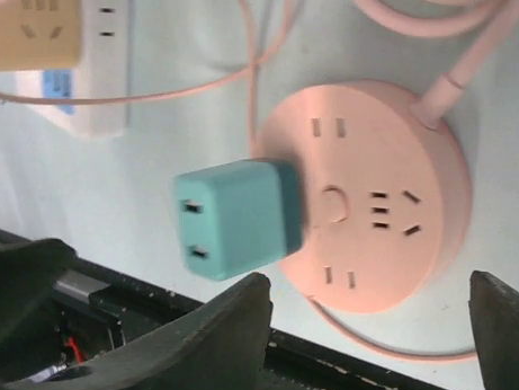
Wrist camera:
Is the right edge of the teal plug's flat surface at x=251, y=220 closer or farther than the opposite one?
farther

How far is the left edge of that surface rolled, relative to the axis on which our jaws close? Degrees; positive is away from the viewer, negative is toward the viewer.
-50

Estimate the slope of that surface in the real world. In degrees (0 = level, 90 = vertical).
83°

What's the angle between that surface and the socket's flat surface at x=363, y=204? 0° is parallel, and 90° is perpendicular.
83°

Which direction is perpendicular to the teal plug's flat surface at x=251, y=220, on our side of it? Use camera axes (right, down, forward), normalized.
(0.61, 0.05, -0.79)

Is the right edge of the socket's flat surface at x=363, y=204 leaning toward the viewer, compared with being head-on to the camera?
yes

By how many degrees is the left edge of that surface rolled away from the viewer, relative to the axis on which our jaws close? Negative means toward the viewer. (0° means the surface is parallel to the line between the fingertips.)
32

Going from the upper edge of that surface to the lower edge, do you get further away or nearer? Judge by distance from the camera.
further away

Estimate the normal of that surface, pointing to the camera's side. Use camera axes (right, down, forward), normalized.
(-0.70, 0.22, -0.68)

